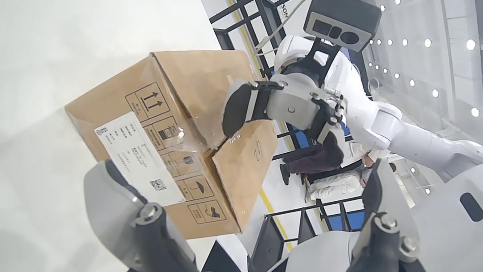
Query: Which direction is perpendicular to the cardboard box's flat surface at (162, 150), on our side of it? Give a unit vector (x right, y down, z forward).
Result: (-0.30, 0.34, -0.89)
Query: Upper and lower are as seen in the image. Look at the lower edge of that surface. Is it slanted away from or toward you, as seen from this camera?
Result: away
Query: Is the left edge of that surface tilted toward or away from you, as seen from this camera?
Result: away
